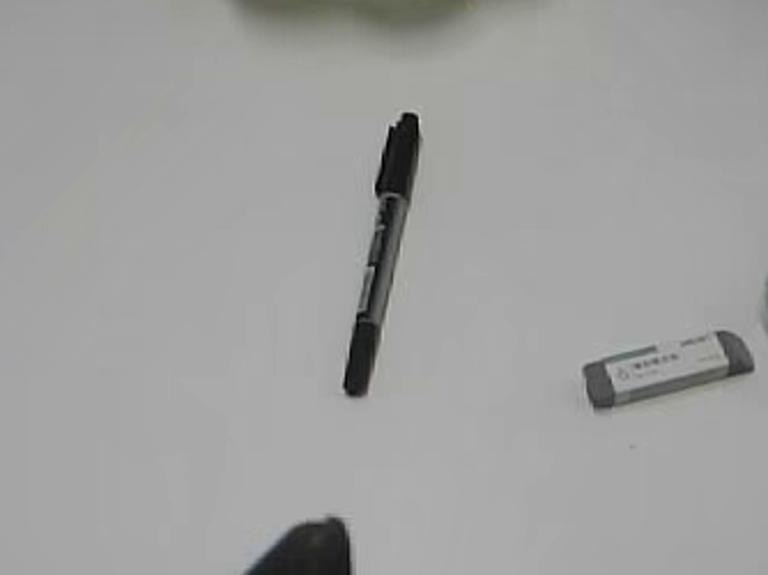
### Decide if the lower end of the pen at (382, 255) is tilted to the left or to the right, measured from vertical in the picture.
left

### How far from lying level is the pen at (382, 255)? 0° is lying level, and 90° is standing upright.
2°

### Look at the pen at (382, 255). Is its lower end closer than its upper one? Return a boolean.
true

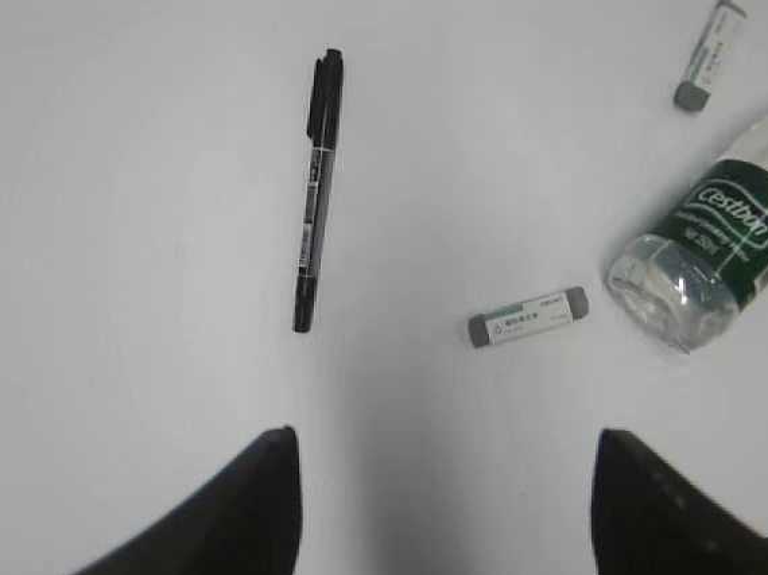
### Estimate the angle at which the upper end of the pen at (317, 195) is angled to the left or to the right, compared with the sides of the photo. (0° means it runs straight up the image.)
6° right

